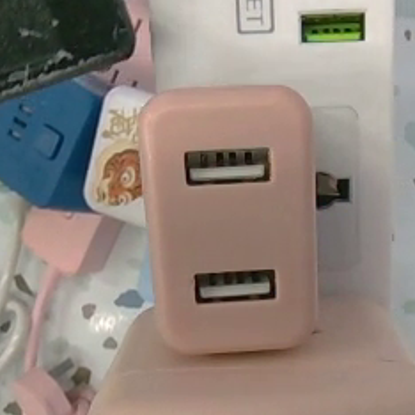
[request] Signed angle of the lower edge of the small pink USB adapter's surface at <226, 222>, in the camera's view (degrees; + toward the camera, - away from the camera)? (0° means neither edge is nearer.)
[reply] -6
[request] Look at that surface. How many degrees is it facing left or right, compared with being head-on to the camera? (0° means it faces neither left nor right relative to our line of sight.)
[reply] 0°.
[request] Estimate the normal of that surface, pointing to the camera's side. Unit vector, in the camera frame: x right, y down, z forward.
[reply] x=-0.02, y=0.09, z=-1.00
